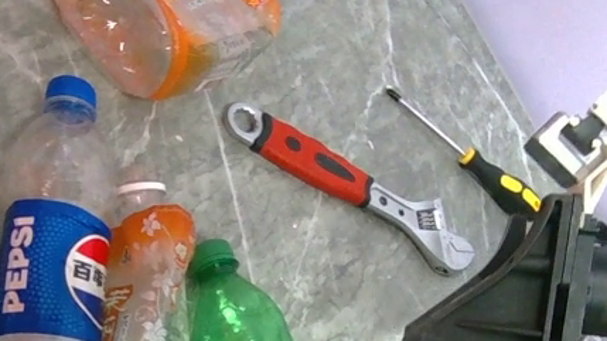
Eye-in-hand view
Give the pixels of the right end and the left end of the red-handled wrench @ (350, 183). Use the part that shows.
(474, 257) and (225, 110)
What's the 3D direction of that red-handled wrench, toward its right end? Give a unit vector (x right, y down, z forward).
[0.81, 0.46, 0.36]
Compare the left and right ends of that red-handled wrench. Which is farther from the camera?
the right end
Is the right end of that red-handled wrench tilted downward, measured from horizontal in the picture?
yep
